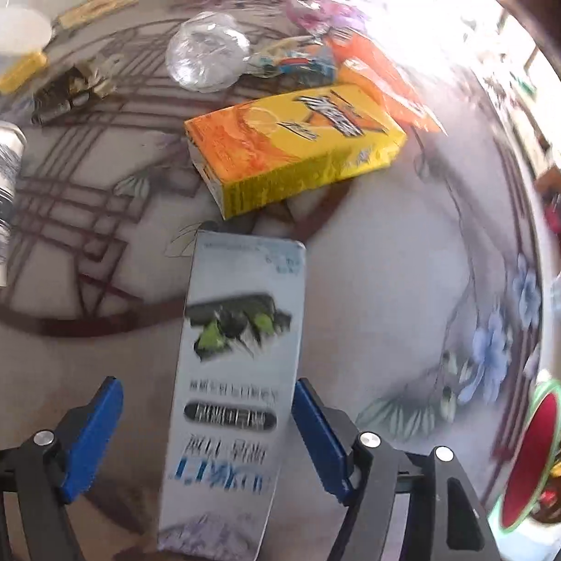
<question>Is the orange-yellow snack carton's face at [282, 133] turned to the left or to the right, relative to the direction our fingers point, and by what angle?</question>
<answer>To the left by 7 degrees.</answer>
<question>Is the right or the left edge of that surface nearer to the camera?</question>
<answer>The left edge.</answer>
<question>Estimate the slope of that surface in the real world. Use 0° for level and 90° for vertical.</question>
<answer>2 degrees.</answer>
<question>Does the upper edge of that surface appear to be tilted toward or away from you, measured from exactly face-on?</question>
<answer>Away from me.</answer>
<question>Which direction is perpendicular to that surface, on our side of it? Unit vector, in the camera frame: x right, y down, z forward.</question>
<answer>x=0.15, y=-0.25, z=-0.96</answer>
